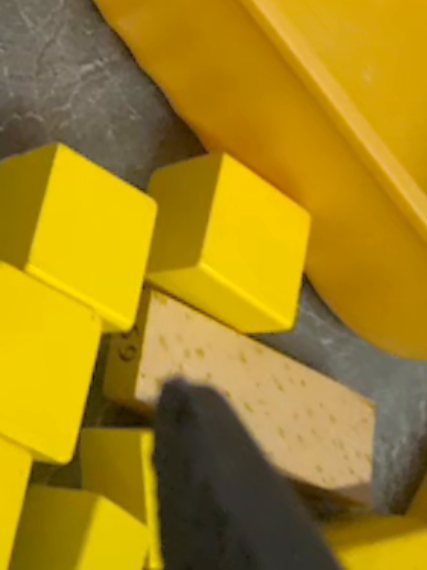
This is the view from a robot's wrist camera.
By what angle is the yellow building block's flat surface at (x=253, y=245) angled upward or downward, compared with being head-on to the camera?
upward by 6°
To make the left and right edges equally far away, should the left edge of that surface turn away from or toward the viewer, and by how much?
turn it away from the viewer by 43°
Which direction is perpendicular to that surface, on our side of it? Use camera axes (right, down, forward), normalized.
x=0.66, y=-0.05, z=-0.75
